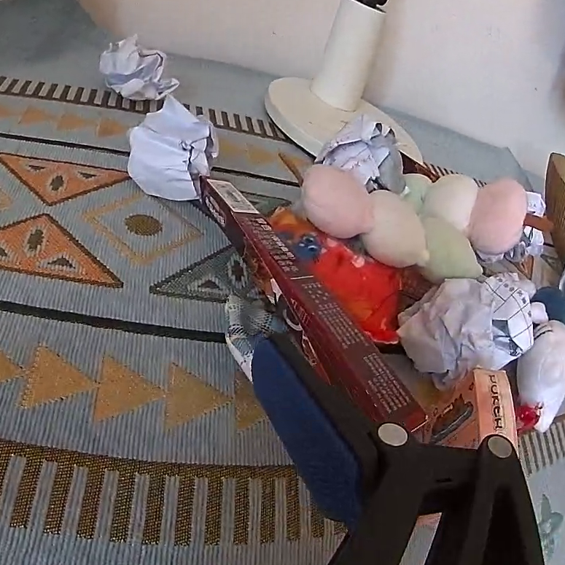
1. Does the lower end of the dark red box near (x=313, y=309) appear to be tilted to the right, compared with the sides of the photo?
Yes.
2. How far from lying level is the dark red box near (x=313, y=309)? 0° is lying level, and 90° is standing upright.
8°.
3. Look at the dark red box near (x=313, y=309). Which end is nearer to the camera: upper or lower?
The lower end.
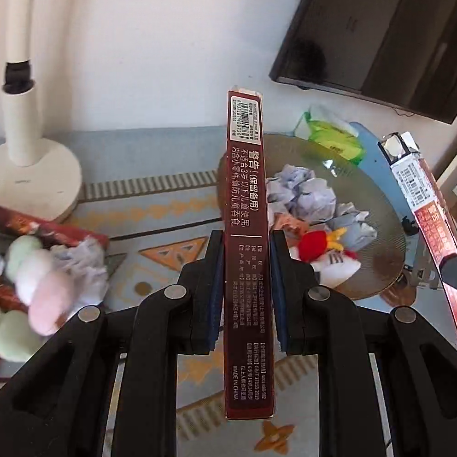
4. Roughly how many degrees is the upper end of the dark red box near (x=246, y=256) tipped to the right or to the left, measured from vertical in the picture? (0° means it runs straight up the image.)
1° to the left.
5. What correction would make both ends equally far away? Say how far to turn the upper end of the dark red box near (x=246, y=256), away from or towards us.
Turn it 22° towards us.
